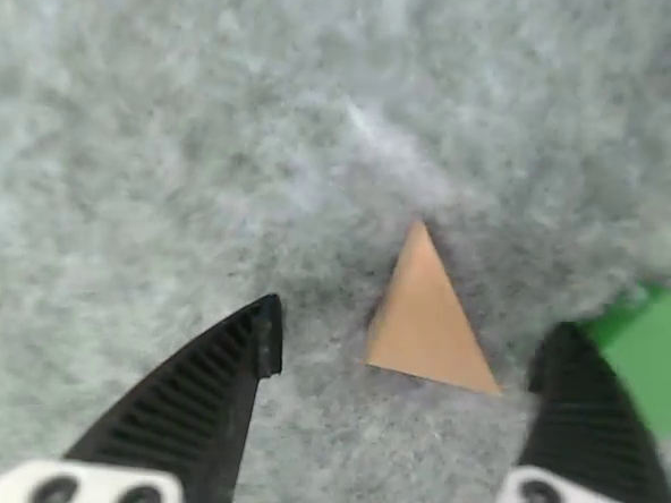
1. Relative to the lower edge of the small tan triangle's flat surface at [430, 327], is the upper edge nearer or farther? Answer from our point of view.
nearer
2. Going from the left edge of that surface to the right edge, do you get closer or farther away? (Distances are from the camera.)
farther away
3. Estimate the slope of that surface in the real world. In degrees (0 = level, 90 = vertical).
3 degrees
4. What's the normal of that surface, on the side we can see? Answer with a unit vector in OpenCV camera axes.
(0.09, 0.36, -0.93)
